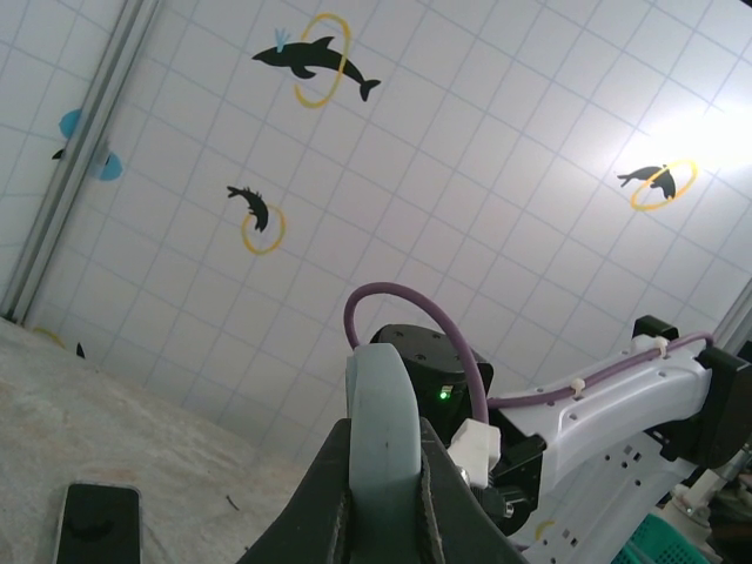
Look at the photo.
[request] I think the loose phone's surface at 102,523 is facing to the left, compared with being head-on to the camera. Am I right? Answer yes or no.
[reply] No.
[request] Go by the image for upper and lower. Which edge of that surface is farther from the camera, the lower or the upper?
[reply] The upper edge.
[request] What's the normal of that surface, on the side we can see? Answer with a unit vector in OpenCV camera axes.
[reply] x=0.47, y=-0.87, z=-0.11
